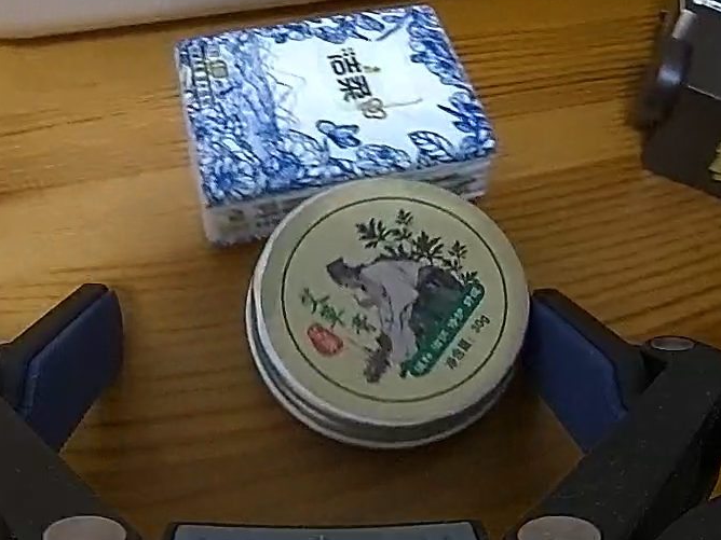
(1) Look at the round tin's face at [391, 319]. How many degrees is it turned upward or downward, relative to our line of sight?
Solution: up by 18 degrees
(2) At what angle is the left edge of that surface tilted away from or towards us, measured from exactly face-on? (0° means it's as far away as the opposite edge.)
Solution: towards by 7 degrees
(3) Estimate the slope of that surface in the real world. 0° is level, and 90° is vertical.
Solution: 6 degrees
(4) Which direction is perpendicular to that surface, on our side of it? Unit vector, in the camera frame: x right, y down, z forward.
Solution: (0.09, -0.37, -0.93)
